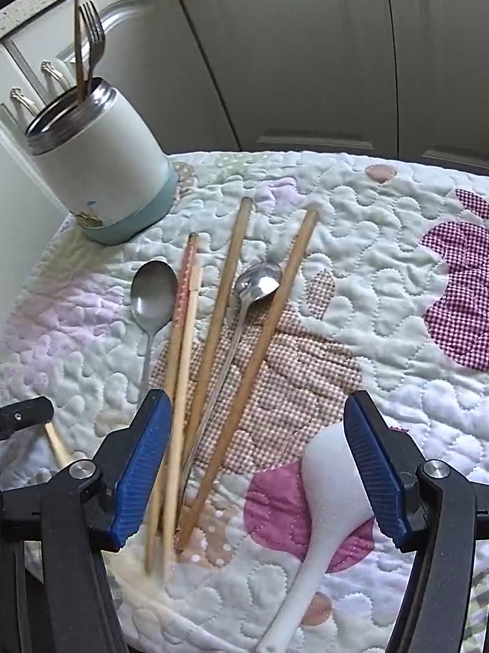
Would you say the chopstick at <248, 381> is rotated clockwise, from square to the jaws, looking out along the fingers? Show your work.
Ends: upper <314, 209>; lower <178, 551>
Axis, lower to upper (right, down, forward): (0.37, -0.88, 0.30)
Fingers: (0.01, -0.31, 0.95)
Result: yes
